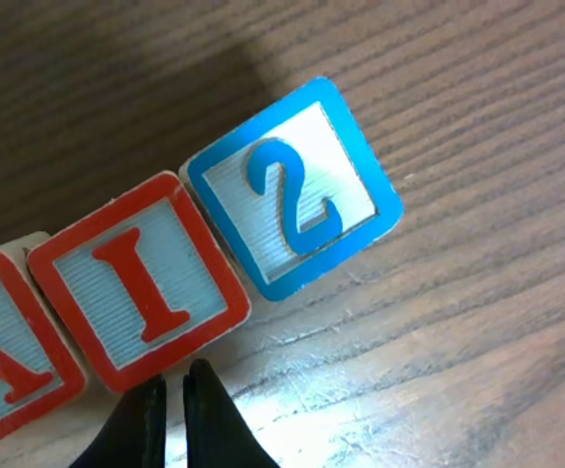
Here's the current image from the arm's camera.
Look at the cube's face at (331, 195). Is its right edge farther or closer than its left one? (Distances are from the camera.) farther
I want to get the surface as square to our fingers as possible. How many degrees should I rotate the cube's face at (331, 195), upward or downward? turn it downward by 19 deg
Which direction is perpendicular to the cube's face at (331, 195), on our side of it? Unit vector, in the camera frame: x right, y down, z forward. (0.26, 0.12, -0.96)
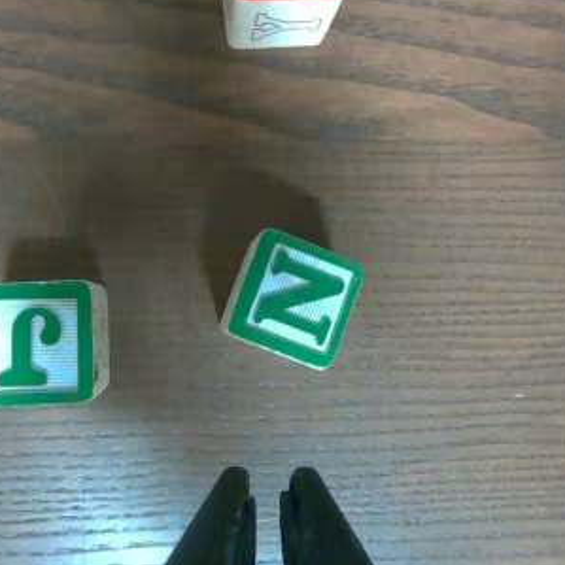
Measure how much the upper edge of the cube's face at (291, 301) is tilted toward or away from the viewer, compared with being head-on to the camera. away from the viewer by 1 deg
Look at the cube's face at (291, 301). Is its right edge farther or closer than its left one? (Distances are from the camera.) farther
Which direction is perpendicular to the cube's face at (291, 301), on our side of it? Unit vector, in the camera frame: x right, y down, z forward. (0.15, -0.06, -0.99)
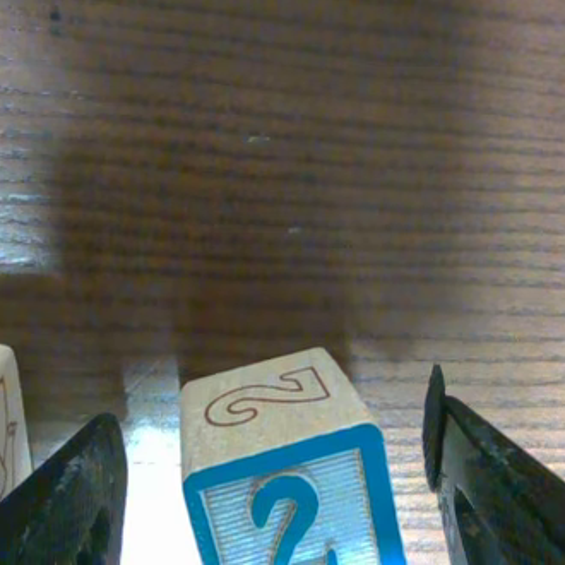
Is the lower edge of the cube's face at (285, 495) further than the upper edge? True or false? true
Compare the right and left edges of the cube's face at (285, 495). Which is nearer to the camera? the left edge
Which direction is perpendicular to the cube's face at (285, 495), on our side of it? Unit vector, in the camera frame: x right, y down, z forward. (0.17, 0.21, -0.96)
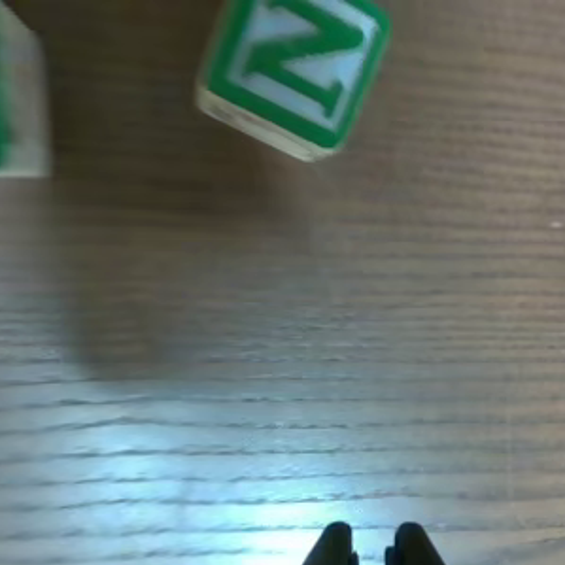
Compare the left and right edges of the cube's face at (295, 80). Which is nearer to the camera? the left edge
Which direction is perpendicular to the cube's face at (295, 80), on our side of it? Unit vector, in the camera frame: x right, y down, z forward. (0.14, 0.12, -0.98)
